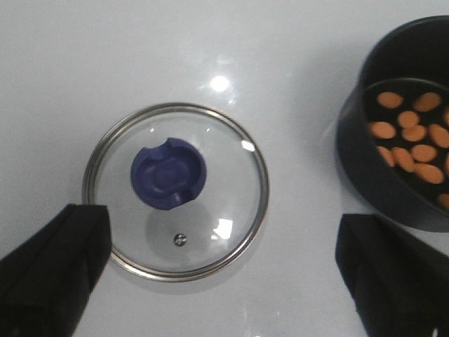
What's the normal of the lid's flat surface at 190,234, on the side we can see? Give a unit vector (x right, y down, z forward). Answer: [-0.01, -0.24, -0.97]
